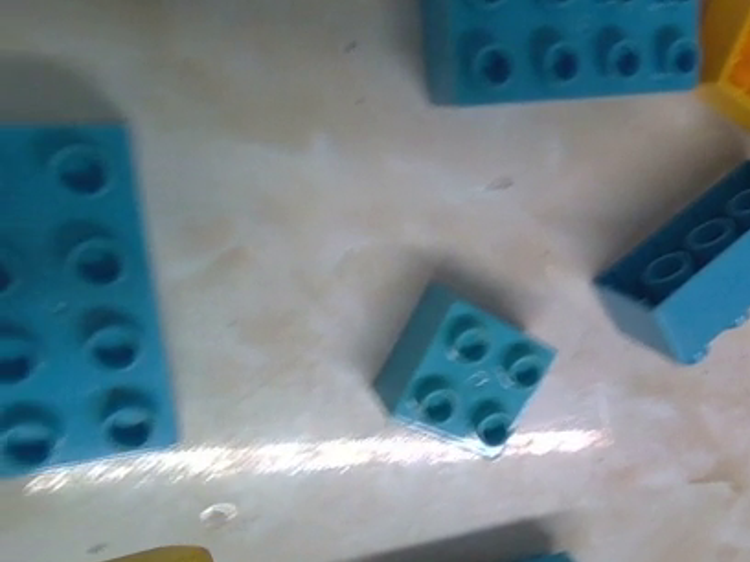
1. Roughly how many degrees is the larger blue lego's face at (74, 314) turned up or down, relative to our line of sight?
16 degrees down
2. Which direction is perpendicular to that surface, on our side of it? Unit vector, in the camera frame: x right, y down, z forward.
[0.25, 0.23, -0.94]
